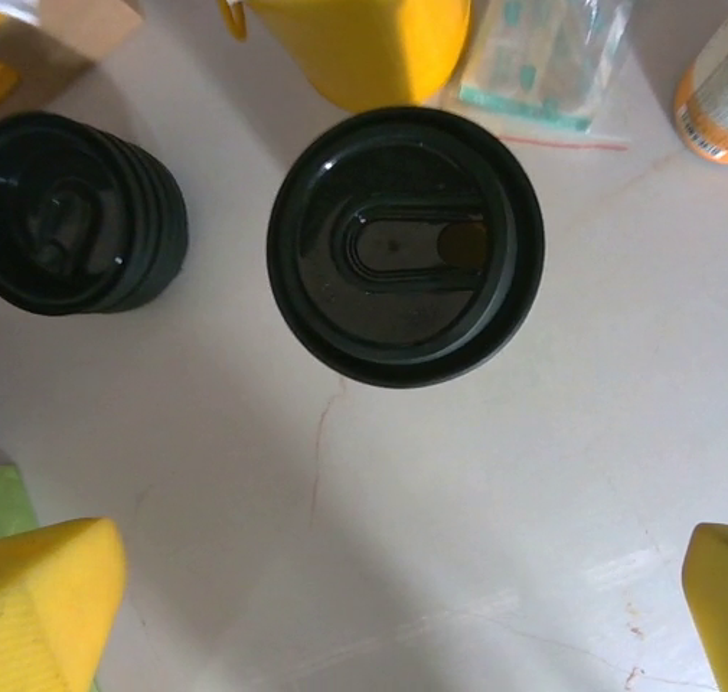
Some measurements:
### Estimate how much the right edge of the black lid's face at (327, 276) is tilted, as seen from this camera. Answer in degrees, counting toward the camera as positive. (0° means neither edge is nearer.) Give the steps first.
Normal (right, down, forward): [-0.25, 0.09, -0.96]
Result: 18

